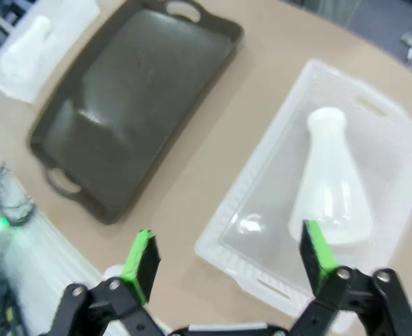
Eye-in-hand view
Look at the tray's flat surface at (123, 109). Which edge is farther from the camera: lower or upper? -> The upper edge
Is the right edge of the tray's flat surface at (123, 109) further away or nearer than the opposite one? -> Nearer
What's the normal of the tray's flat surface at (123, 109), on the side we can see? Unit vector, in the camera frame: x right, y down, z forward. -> [-0.18, -0.18, -0.97]
